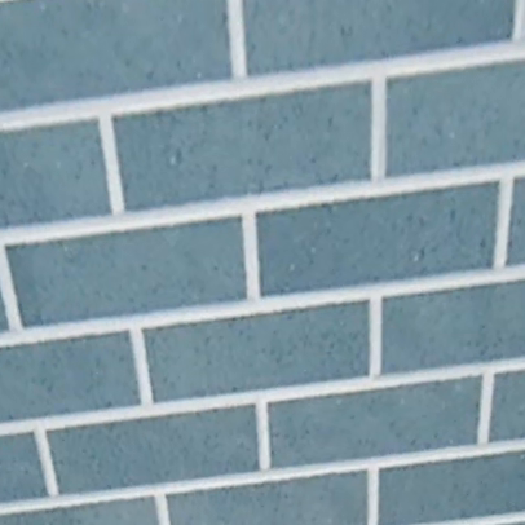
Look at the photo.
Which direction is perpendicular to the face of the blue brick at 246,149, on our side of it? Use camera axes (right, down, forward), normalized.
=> (0.06, 0.21, -0.98)
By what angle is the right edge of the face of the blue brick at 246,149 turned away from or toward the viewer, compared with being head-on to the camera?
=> 3° away from the viewer
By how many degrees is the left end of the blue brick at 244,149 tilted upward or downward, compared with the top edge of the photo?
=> 9° downward
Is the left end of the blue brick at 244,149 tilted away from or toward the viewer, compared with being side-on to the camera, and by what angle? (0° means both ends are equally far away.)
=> 2° toward the viewer
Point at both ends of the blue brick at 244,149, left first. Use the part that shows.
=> 119,169 and 371,128
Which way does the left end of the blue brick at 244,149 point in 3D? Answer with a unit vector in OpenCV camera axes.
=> (-0.99, 0.12, -0.04)
